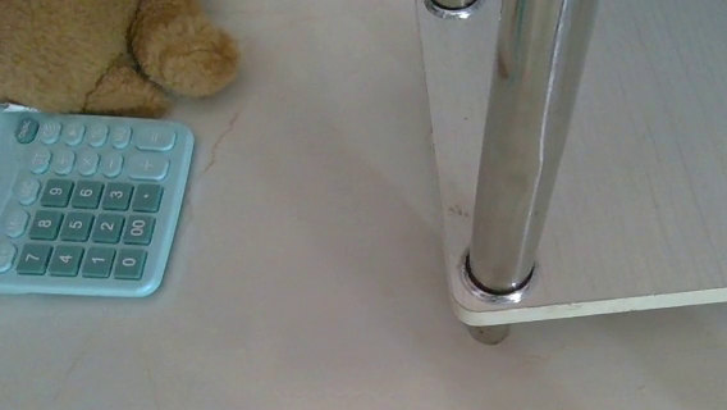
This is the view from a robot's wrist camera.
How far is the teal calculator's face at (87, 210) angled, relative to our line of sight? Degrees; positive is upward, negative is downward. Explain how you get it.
Normal (right, down, forward): x=0.00, y=-0.54, z=-0.84
Result: 34
